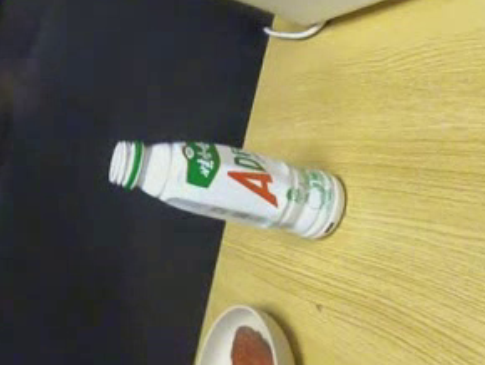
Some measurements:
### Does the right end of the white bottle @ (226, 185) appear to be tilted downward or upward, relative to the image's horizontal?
down

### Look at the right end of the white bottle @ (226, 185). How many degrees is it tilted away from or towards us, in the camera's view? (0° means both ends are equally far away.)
away by 14 deg

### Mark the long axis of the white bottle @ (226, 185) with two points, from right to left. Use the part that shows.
(341, 215) and (110, 160)

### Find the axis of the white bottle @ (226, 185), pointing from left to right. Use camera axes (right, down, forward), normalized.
(0.93, 0.26, 0.26)

